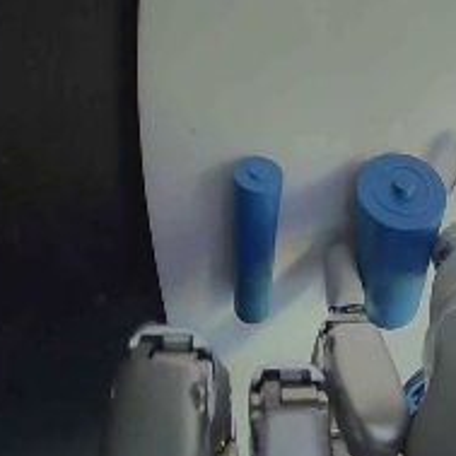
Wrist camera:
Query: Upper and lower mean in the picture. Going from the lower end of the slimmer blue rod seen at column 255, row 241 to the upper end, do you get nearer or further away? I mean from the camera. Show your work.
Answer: Ends: upper column 261, row 159; lower column 253, row 322
Axis, lower to upper (right, down, forward): (-0.01, -0.77, -0.64)
Result: Nearer
